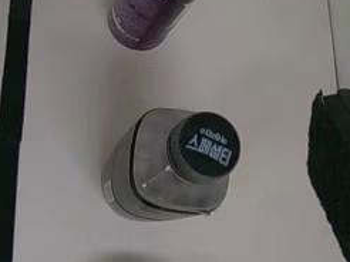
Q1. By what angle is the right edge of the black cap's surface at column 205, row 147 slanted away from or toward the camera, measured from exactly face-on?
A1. away by 20°

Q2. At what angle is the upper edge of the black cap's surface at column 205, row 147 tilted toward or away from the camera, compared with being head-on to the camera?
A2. away by 10°

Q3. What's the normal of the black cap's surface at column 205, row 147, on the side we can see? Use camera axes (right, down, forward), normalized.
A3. x=0.29, y=-0.19, z=-0.94

